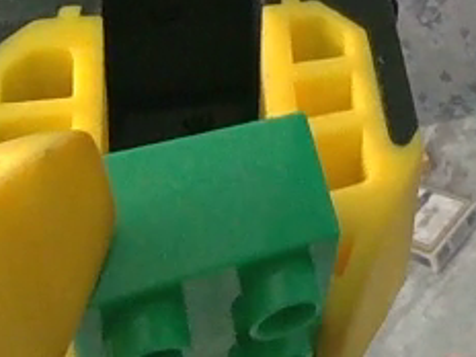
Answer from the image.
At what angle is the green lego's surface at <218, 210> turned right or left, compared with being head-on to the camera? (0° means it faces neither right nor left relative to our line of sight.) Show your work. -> Normal (right, down, forward): x=0.00, y=-0.50, z=-0.87
Result: 1° left
